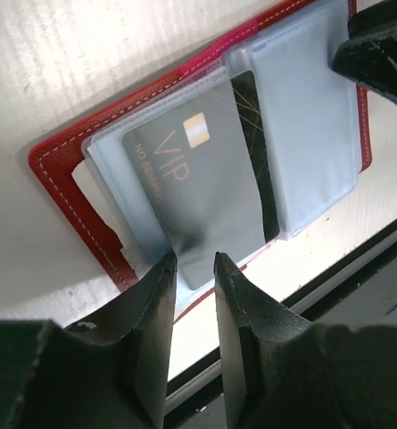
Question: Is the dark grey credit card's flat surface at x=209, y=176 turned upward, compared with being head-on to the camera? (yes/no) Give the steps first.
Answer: Normal (right, down, forward): x=0.51, y=0.36, z=-0.78
Result: no

